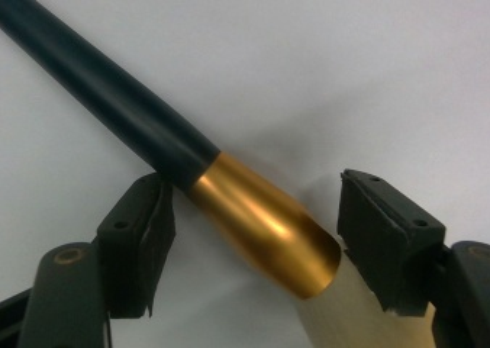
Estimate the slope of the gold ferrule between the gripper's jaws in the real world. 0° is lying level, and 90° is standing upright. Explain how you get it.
Ends: left column 204, row 170; right column 328, row 284
Axis, right to left (right, down, forward): [-0.74, -0.68, -0.02]
Up: [0.25, 0.14, -0.96]
Result: 15 degrees
